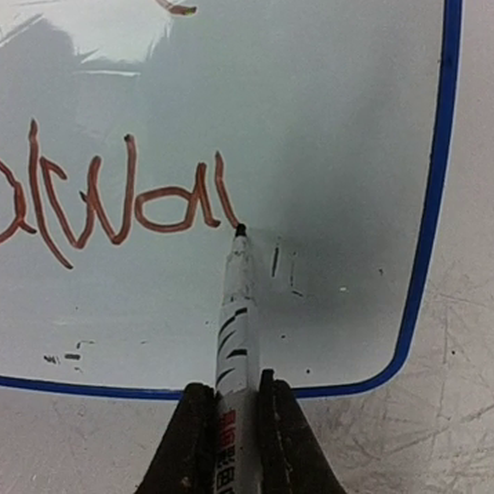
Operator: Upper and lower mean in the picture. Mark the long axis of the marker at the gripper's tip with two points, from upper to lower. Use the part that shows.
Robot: column 240, row 224 and column 235, row 493
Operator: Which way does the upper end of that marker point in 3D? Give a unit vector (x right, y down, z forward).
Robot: [-0.01, -0.50, 0.86]
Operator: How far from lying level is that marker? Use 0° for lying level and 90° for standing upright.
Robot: 32°
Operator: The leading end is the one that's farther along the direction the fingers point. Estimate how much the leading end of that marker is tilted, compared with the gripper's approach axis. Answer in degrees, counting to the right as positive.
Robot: 1
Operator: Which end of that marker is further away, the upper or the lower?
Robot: Upper
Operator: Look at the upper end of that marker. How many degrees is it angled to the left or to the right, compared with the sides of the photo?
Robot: Right by 1°
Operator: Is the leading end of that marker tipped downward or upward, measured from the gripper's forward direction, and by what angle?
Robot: Down by 6°
